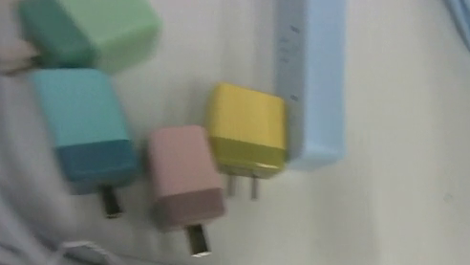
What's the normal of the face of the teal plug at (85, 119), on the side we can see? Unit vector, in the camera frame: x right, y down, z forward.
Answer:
[0.24, -0.31, -0.92]
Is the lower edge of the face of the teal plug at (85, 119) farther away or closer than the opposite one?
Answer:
closer
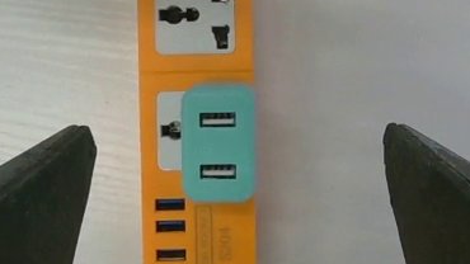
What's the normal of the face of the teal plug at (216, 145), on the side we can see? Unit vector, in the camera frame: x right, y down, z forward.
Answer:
[0.00, 0.12, -0.99]
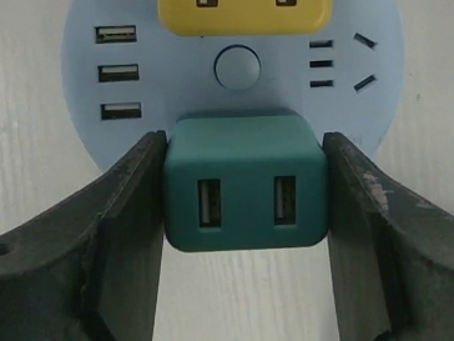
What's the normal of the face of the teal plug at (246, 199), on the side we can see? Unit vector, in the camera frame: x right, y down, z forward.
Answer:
[0.06, 0.28, -0.96]
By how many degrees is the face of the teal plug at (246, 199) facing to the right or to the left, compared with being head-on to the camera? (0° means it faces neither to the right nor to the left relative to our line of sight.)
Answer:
right by 6 deg
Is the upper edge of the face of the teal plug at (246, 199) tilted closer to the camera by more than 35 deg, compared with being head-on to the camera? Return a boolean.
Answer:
false
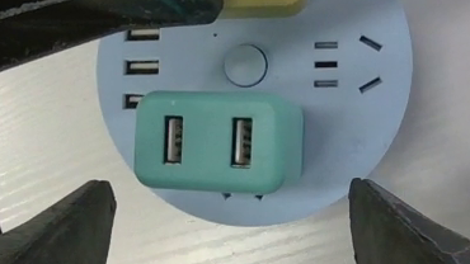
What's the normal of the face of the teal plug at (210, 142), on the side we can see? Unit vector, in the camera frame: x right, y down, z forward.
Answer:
[-0.22, -0.06, -0.97]
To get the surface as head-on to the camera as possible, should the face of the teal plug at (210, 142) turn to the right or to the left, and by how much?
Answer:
turn it right by 15 deg
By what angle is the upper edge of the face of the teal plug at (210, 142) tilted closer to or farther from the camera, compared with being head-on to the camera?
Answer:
farther by 2 deg
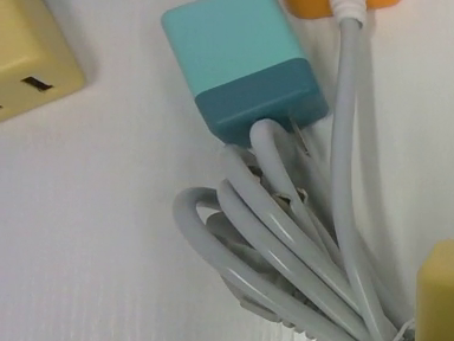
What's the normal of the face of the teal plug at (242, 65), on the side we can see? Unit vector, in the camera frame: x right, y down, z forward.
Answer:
[-0.34, -0.19, -0.92]
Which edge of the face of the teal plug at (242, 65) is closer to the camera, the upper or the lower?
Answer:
lower
